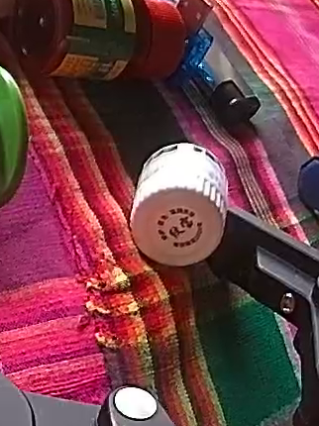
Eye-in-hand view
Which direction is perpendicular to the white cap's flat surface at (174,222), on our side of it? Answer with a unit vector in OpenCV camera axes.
[-0.07, 0.64, -0.77]

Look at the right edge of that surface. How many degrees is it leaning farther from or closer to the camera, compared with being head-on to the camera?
closer by 4°

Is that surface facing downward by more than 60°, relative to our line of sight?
no

